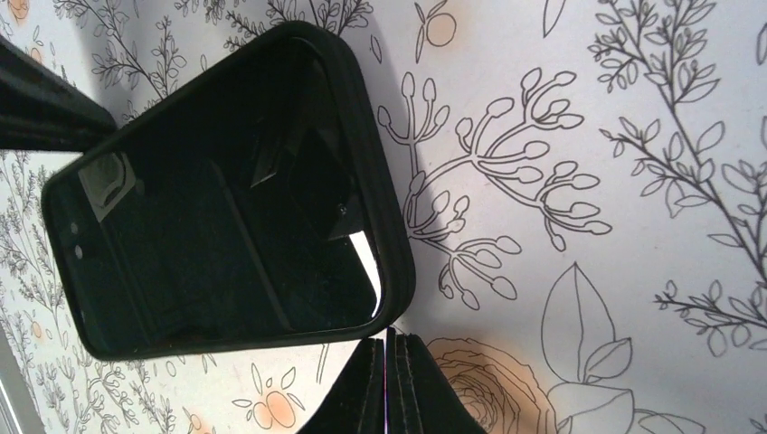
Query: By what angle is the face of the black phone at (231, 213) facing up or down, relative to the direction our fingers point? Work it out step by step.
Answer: Normal (right, down, forward): (-0.46, 0.17, -0.87)
Fingers: (0.03, -0.42, 0.91)
Result: up by 15°
